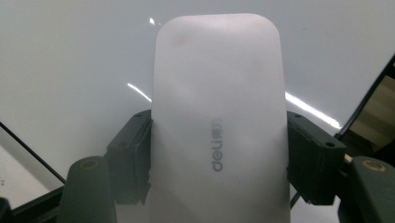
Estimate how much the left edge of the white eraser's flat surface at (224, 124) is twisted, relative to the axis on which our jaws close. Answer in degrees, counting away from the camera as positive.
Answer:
4
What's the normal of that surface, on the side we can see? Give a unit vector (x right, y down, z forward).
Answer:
[-0.06, -0.19, -0.98]
